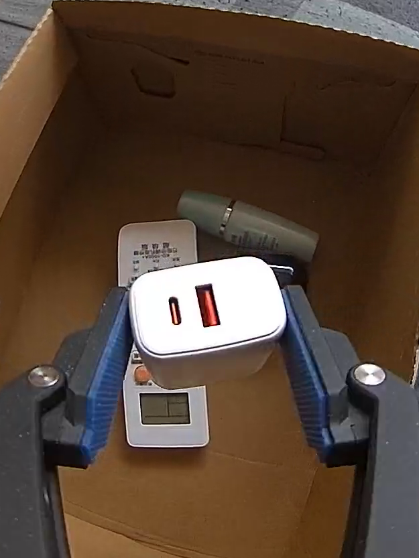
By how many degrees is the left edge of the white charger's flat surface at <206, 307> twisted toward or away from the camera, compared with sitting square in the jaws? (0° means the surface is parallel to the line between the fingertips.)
Away by 2 deg.
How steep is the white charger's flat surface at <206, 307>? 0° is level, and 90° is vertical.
15 deg.
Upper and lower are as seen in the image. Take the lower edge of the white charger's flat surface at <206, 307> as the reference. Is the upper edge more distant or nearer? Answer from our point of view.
More distant.
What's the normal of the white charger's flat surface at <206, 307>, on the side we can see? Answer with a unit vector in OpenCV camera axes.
(-0.02, -0.44, -0.90)
